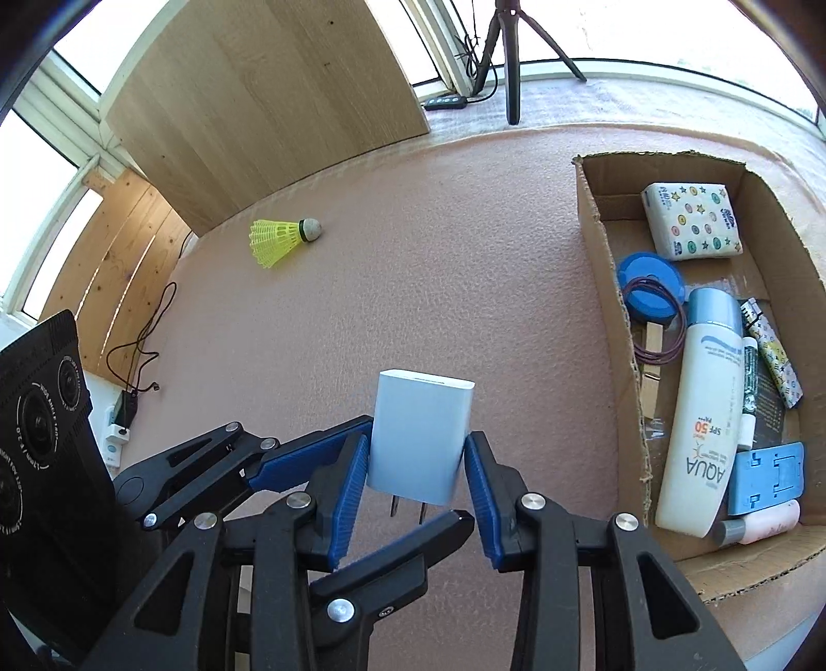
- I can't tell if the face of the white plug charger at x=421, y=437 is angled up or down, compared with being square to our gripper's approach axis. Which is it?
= up
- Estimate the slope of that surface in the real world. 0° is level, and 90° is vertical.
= 27 degrees
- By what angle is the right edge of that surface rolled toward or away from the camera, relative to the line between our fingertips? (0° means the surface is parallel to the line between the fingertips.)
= 12 degrees toward
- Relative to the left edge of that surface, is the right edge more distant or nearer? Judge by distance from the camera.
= nearer
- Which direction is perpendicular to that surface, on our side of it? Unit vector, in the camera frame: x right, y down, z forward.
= x=-0.21, y=-0.02, z=-0.98
